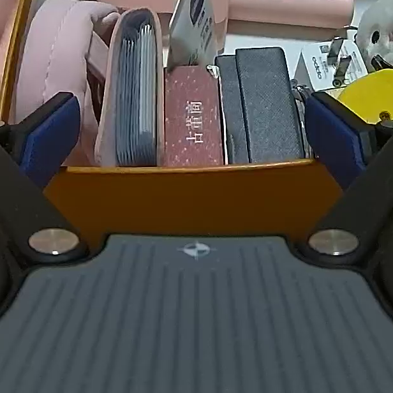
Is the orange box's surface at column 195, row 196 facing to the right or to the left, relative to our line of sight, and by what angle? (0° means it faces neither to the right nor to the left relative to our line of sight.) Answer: 6 deg right
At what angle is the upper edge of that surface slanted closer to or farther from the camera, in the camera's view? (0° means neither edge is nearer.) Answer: 64 deg closer
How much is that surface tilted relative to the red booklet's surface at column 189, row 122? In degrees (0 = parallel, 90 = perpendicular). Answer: 84 deg
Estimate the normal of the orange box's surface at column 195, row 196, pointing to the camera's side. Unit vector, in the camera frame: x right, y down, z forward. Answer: (0.05, 0.90, -0.44)
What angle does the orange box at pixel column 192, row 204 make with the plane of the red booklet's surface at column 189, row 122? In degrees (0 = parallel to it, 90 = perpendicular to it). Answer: 1 deg
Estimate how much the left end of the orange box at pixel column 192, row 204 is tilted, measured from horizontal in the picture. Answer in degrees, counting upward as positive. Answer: 2
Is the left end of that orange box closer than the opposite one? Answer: yes
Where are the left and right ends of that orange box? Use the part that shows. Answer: column 45, row 192 and column 339, row 201
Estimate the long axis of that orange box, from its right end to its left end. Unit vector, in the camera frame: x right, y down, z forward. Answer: (-0.98, -0.03, -0.17)
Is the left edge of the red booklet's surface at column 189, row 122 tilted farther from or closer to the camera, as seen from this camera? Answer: closer
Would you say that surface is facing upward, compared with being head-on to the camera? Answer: yes
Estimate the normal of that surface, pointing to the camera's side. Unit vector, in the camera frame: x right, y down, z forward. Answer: (0.15, -0.36, -0.92)
